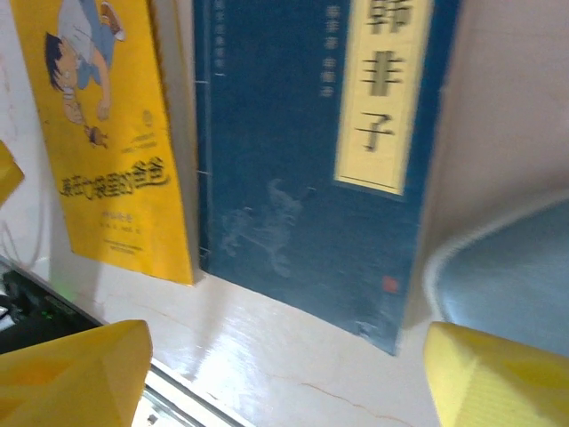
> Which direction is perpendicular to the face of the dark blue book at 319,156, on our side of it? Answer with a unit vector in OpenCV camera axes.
[-0.54, 0.28, -0.80]
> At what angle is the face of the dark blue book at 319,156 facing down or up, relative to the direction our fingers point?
7 degrees up.
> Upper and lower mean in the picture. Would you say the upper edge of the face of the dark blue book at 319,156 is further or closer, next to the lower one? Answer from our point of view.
Closer.
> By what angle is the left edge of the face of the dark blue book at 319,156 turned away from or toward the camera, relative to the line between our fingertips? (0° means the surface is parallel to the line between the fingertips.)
32 degrees away.
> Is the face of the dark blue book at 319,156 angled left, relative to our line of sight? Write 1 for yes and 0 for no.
1
